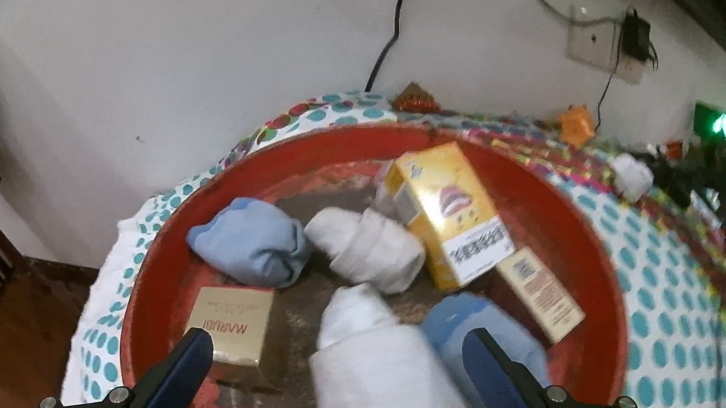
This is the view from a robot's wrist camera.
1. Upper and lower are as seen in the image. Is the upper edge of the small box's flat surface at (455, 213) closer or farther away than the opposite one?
Farther away.
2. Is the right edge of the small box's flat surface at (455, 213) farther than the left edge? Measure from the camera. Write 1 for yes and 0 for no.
1
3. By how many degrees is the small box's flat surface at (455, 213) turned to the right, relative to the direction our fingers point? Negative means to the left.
6
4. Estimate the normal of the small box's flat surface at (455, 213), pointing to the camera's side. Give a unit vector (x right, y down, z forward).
(0.18, -0.39, -0.90)
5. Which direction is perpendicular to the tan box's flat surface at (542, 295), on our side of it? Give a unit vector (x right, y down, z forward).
(-0.10, -0.73, -0.67)
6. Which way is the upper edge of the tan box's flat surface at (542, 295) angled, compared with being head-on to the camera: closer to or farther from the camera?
Farther from the camera.
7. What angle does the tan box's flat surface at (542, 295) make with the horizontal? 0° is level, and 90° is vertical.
4°.
